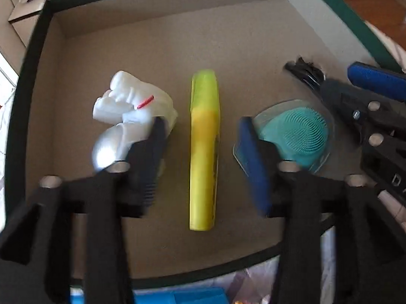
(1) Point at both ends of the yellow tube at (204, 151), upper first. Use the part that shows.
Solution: (206, 69) and (201, 231)
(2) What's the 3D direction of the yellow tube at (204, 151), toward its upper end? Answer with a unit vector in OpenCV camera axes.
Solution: (0.03, -0.97, 0.23)
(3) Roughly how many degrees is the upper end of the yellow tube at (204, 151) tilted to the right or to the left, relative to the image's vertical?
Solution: 2 deg to the right
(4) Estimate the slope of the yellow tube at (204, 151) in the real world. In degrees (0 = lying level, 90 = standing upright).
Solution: 5 deg
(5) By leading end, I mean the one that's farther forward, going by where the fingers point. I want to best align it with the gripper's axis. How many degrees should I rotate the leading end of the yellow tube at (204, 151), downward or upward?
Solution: Turn it 40 deg downward
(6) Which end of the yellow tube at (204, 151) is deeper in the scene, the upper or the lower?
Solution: The upper end
